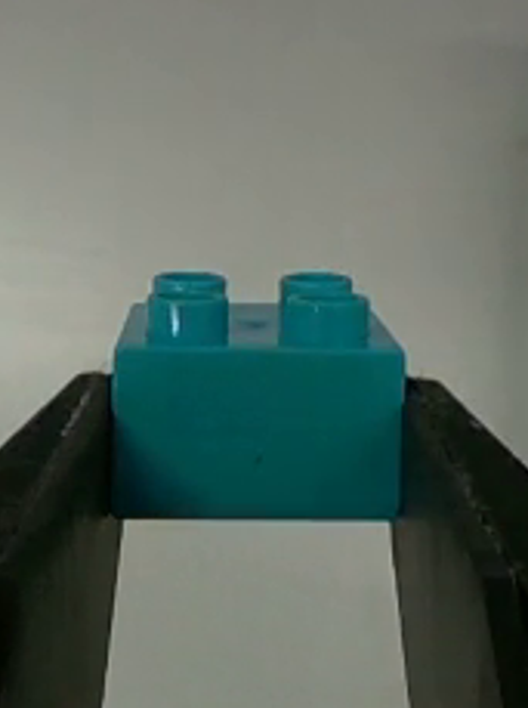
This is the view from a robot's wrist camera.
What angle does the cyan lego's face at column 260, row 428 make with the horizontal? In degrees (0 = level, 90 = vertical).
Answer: 18 deg
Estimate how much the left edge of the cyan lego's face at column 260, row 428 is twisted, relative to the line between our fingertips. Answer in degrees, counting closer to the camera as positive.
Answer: 2
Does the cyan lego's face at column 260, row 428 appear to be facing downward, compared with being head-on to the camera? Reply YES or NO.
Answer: YES
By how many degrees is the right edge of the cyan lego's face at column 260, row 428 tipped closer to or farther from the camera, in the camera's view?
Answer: 1 deg farther from the camera
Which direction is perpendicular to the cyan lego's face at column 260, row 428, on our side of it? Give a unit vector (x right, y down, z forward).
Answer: x=0.03, y=0.16, z=-0.99
